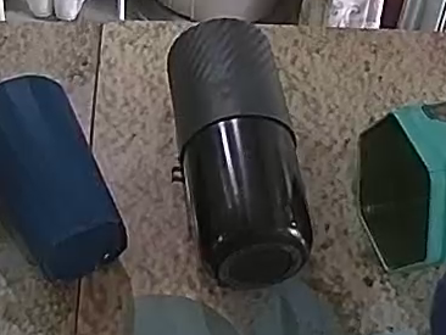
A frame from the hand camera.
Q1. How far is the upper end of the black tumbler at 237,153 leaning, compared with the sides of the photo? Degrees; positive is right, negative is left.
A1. -11

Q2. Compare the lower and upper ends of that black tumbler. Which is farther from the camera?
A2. The upper end.

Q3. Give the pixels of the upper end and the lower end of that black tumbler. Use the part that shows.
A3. 210,20 and 262,286

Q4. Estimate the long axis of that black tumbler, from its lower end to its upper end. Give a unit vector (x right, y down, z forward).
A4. [-0.15, -0.82, 0.55]

